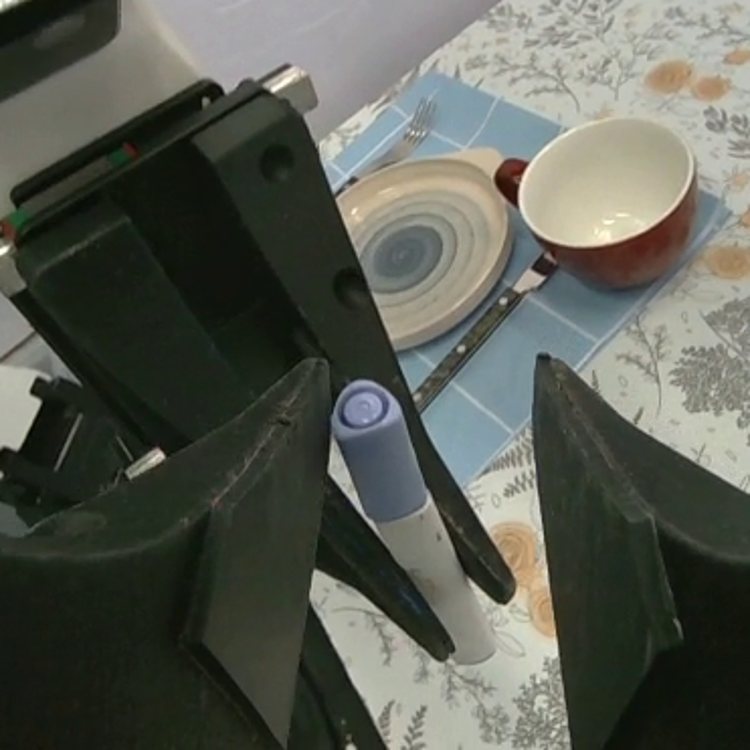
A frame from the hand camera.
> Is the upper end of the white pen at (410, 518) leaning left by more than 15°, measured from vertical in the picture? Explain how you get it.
Ends: upper (345, 386); lower (481, 661)
Result: Yes.
